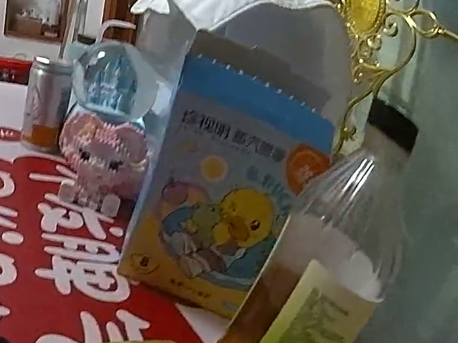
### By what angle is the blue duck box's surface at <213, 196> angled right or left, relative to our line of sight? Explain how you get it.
Normal (right, down, forward): [0.15, 0.34, -0.93]
Result: right by 6°

